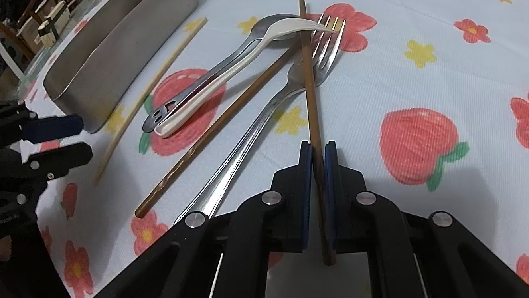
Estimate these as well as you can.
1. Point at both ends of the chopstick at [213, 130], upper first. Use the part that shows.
[297, 46] and [137, 217]
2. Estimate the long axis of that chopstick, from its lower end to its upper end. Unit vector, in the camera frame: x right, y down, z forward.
(0.66, -0.74, 0.13)
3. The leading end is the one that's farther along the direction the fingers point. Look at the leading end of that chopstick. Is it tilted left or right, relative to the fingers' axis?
Right.
